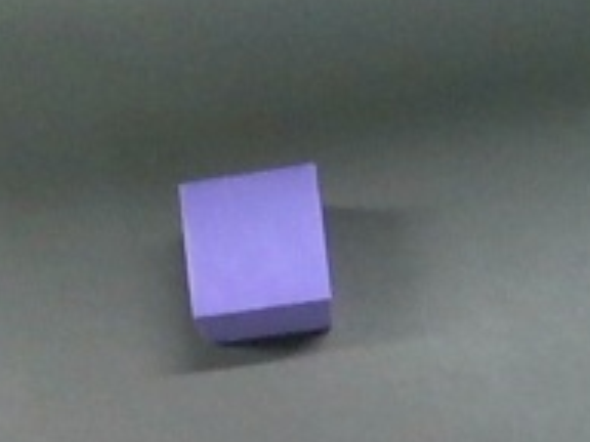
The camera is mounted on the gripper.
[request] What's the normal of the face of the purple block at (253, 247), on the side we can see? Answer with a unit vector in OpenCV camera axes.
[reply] (-0.09, -0.28, -0.95)
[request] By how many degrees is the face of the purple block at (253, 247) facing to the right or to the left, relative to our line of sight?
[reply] To the left by 7 deg
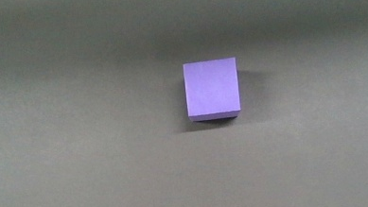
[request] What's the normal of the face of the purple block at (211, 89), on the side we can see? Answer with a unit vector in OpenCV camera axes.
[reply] (-0.13, -0.15, -0.98)
